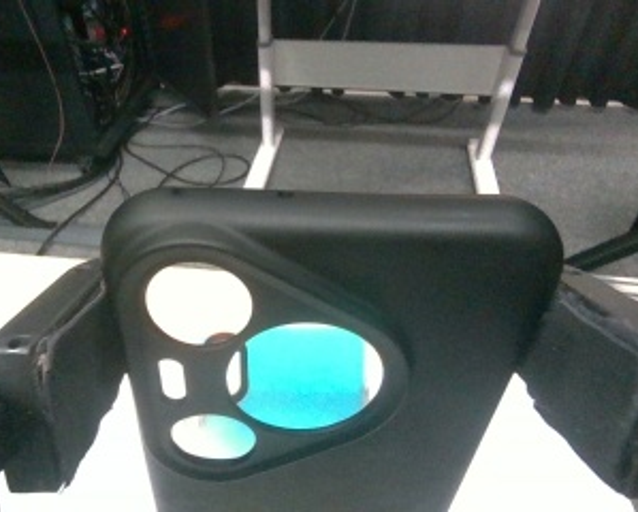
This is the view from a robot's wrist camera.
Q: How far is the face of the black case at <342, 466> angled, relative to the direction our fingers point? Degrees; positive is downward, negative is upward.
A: 8
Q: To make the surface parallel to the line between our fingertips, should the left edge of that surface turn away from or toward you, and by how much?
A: 0°
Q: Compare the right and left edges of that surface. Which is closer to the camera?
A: Left
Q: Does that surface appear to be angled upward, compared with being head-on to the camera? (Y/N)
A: N
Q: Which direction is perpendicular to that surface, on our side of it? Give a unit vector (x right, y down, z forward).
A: (0.09, 0.43, -0.90)
